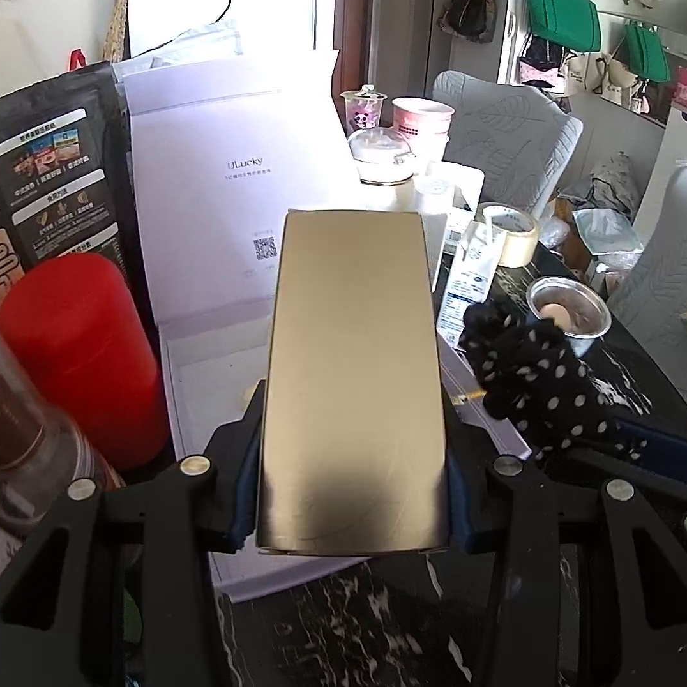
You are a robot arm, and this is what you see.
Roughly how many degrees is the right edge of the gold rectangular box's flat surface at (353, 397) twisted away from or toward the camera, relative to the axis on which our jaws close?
0 deg

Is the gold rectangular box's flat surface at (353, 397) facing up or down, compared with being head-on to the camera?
up

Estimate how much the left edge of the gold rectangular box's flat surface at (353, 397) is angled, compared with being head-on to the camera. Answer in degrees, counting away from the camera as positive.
-2

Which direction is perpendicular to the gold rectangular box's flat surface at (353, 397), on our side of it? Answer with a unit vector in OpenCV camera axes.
x=0.02, y=-0.38, z=-0.92

